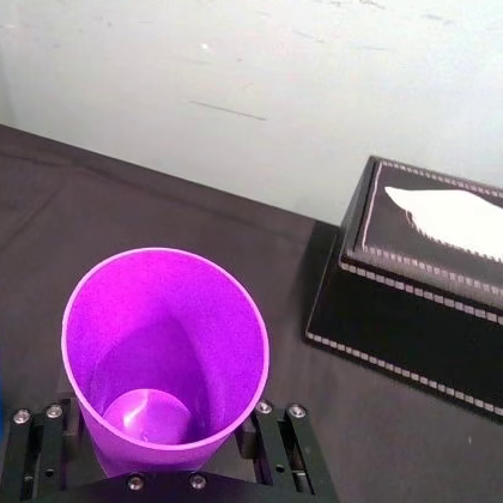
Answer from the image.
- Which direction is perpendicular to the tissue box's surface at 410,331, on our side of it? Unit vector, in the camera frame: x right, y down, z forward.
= x=-0.29, y=0.62, z=-0.73
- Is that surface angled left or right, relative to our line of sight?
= Left.
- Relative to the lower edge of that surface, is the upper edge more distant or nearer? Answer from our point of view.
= Nearer.
